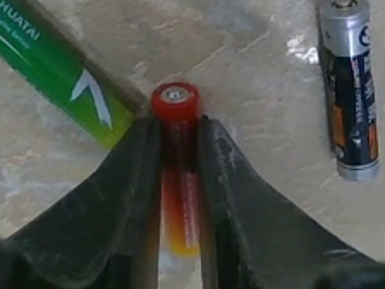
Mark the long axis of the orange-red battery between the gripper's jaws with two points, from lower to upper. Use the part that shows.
(182, 257) and (177, 81)
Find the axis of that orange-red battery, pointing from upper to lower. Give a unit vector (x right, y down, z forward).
x=0.02, y=0.87, z=0.49
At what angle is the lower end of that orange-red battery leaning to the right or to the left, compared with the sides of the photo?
Right by 2 deg.
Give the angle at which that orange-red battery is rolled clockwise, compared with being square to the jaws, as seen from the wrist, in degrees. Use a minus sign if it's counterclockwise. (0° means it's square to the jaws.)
-1
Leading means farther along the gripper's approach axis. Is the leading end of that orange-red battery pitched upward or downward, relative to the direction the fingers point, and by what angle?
Up by 61 deg.
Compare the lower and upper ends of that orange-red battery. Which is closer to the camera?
Upper.
